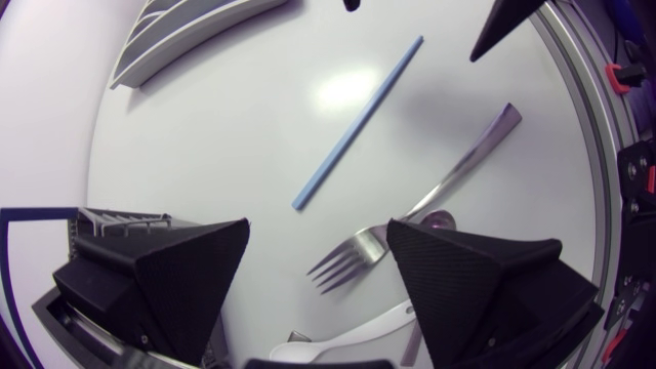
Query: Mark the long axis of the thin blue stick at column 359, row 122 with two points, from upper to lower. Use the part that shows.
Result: column 422, row 36 and column 295, row 208
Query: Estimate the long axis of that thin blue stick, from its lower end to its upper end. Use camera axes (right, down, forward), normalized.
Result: x=0.60, y=-0.80, z=-0.09
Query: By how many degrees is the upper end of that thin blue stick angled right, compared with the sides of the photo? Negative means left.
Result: 37
